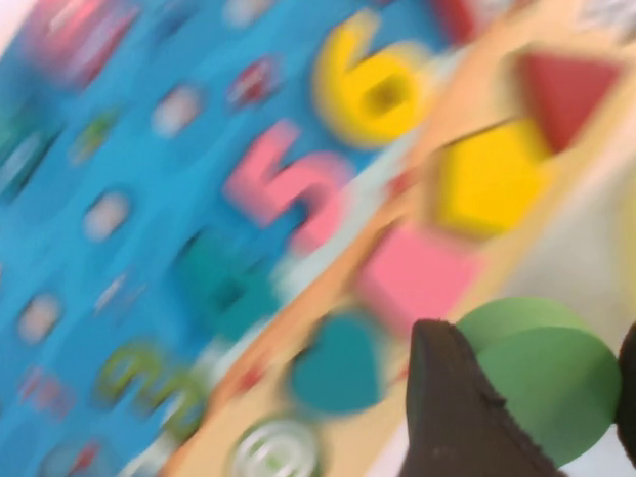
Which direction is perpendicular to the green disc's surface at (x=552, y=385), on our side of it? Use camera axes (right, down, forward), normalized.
(0.05, 0.37, -0.93)

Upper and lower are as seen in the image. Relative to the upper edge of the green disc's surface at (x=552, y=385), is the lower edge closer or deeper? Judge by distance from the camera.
Deeper.

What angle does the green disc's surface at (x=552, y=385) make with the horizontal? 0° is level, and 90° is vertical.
15°.

